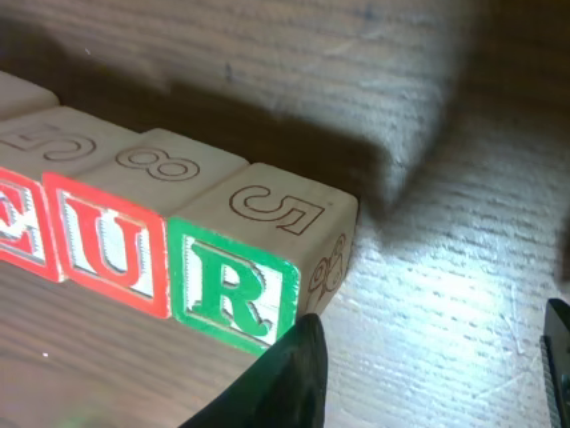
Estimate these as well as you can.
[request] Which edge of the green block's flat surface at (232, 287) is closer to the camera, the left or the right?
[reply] Right
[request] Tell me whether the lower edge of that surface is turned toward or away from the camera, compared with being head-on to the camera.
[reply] Away
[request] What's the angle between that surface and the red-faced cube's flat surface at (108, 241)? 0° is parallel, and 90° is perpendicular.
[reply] 4°
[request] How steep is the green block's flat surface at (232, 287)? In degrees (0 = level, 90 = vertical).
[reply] 4°
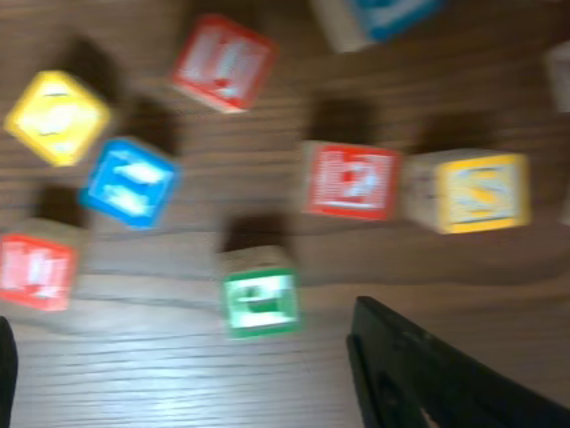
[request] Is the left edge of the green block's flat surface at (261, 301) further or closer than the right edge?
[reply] Closer
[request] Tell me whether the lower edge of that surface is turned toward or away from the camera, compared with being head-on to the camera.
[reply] Away
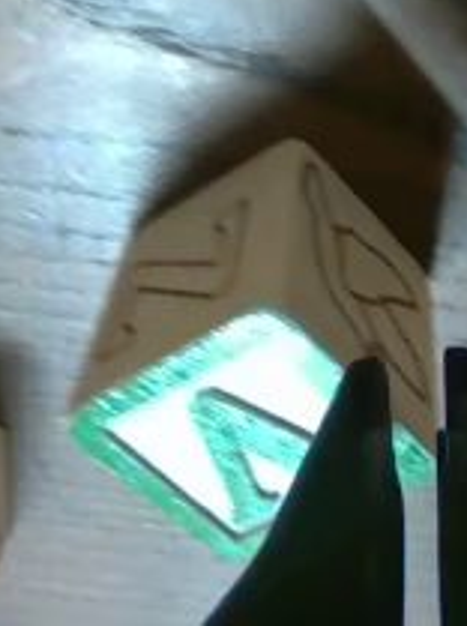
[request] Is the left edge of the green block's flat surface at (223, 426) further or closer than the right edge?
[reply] Further
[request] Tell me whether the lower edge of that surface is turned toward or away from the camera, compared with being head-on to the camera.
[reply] Away
